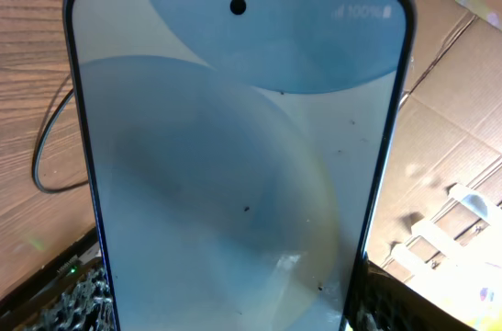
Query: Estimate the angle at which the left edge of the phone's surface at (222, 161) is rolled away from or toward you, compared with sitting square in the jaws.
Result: Away by 2°.
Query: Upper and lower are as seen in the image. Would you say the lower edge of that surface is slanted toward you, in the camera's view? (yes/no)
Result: No.
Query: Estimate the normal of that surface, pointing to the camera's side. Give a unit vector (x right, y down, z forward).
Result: x=0.02, y=0.34, z=-0.94
